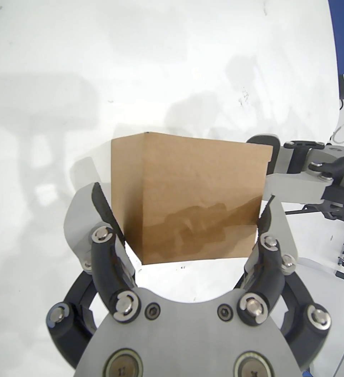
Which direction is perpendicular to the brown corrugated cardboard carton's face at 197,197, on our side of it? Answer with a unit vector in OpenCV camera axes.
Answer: (0.18, 0.19, -0.96)
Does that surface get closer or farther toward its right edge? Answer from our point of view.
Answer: Farther.
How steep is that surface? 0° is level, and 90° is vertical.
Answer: 21 deg.
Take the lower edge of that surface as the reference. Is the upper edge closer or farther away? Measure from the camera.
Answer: Closer.
